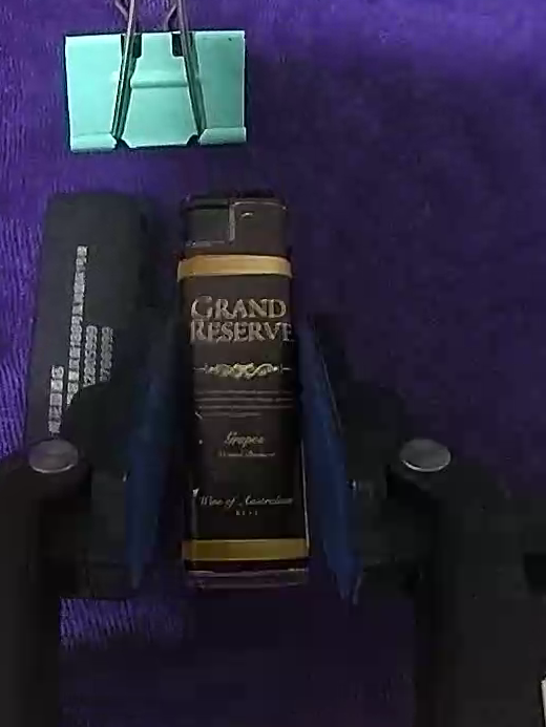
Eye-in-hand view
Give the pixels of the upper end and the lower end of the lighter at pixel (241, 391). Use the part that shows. (240, 196) and (242, 585)
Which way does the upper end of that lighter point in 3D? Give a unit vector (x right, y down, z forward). (-0.02, -0.98, 0.18)
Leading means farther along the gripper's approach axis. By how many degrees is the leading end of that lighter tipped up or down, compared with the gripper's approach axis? up by 47°
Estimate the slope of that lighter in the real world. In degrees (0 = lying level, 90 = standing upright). 3°
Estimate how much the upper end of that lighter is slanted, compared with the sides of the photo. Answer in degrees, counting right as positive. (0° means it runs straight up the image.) 0
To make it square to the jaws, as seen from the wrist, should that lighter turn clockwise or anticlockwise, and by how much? 0°
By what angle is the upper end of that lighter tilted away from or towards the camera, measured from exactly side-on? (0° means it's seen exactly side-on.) away by 9°
